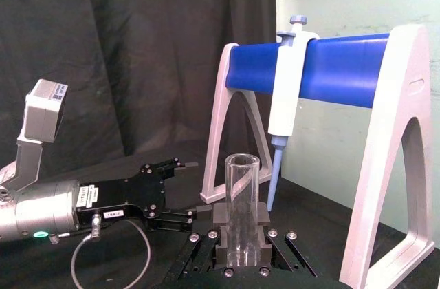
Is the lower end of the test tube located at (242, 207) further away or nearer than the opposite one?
Further away
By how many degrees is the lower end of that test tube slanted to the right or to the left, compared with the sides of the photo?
To the right by 2 deg
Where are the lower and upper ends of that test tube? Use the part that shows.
(244, 267) and (241, 153)
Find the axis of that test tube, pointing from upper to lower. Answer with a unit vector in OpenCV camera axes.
x=0.04, y=0.98, z=0.18
